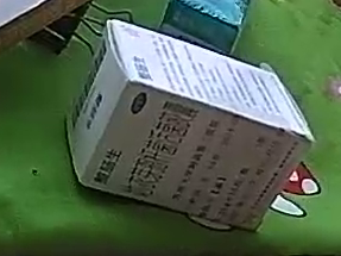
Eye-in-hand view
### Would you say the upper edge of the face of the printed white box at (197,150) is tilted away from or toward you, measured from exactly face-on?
toward

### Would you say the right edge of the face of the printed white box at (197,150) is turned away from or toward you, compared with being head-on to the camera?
away

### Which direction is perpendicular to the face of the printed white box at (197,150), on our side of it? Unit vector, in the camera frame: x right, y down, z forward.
[0.19, 0.59, -0.78]

